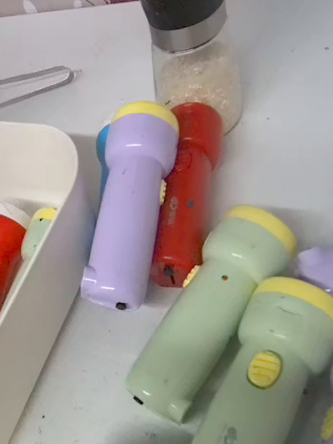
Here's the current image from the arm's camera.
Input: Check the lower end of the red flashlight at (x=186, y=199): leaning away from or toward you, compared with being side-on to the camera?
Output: toward me
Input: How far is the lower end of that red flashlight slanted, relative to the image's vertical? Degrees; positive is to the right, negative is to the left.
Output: -12
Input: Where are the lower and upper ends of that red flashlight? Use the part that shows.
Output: (x=168, y=287) and (x=206, y=103)
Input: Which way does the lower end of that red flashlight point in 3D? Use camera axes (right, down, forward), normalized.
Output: [-0.18, 0.80, -0.57]
